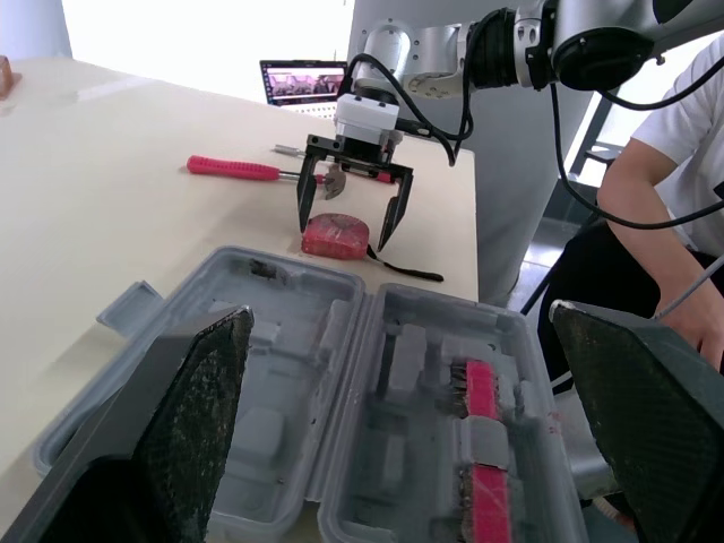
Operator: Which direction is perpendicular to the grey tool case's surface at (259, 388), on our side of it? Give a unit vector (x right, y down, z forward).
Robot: x=0.17, y=-0.82, z=-0.54
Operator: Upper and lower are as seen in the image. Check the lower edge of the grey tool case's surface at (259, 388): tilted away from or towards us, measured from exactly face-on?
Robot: Towards
